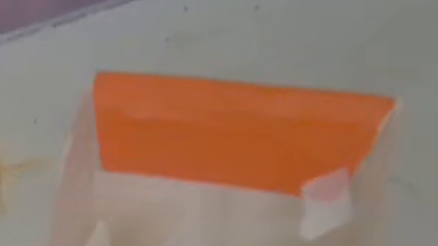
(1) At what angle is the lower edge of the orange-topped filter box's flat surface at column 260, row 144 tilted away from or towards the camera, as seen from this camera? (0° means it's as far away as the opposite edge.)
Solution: 18 degrees towards the camera
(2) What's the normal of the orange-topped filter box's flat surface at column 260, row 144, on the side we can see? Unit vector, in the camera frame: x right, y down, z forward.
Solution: x=-0.06, y=-0.33, z=-0.94
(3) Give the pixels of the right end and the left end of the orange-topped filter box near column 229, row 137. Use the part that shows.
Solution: column 382, row 148 and column 87, row 127
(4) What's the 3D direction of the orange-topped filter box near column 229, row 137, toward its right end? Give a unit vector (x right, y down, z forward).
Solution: x=0.98, y=0.15, z=-0.10
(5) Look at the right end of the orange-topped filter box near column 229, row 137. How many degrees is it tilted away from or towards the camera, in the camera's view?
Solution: 5 degrees towards the camera
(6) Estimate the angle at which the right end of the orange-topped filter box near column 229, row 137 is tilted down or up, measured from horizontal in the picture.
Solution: 4 degrees down
